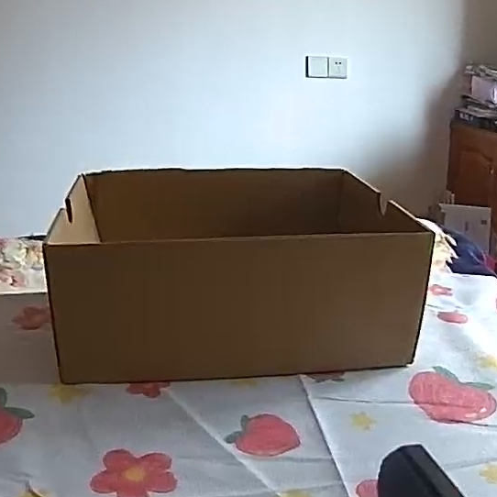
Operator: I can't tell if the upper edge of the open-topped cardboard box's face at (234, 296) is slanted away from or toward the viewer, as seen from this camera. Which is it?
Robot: toward
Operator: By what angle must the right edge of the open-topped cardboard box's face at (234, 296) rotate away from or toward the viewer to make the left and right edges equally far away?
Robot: turn it 10° toward the viewer
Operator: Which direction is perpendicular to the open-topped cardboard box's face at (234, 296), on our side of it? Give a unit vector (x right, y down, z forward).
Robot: [0.17, 0.37, -0.91]
